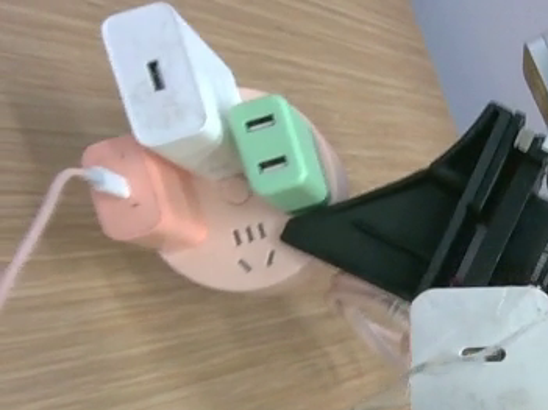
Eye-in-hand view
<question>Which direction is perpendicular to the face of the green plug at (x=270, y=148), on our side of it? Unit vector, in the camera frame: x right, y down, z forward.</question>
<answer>[-0.35, -0.14, -0.93]</answer>
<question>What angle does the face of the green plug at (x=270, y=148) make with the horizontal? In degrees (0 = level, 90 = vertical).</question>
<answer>60 degrees</answer>
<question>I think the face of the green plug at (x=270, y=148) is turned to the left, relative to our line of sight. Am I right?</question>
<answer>yes</answer>
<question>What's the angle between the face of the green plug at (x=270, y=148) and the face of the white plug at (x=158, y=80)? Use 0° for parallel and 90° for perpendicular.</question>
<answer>2 degrees</answer>
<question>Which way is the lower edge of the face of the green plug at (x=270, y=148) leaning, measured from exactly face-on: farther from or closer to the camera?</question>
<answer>closer to the camera</answer>
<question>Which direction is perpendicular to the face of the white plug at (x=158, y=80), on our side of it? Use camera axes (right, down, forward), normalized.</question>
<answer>[-0.32, -0.14, -0.94]</answer>
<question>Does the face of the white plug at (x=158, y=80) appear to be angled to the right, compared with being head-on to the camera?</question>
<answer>no</answer>
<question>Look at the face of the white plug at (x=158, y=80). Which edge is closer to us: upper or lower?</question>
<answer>the lower edge</answer>
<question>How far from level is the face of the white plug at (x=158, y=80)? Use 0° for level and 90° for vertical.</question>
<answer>58 degrees</answer>
